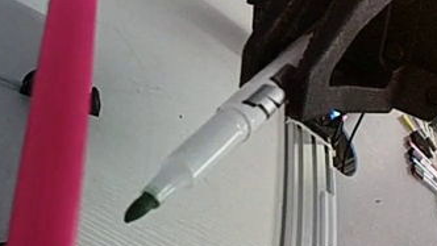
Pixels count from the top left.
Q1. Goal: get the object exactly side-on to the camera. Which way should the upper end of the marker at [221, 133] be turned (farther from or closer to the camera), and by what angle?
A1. turn it 43 degrees closer to the camera

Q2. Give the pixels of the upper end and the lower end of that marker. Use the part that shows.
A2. [309, 36] and [127, 223]

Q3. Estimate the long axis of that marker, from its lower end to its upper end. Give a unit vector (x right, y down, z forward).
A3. x=0.55, y=-0.54, z=0.64

